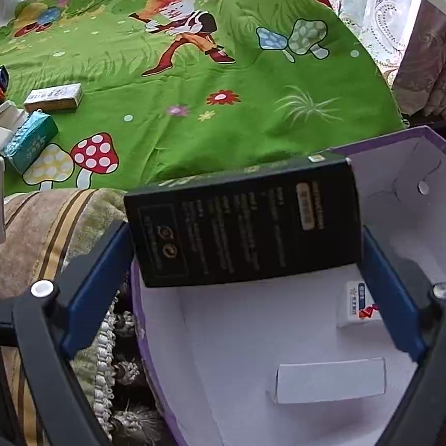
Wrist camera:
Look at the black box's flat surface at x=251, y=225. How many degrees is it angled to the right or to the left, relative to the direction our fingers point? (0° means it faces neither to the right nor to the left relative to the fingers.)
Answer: 5° left
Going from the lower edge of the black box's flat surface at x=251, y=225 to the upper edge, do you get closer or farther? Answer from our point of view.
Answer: Closer
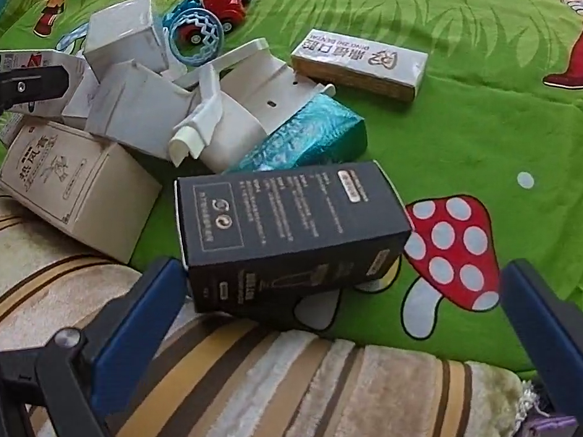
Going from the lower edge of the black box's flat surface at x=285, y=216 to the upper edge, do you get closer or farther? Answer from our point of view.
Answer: Farther
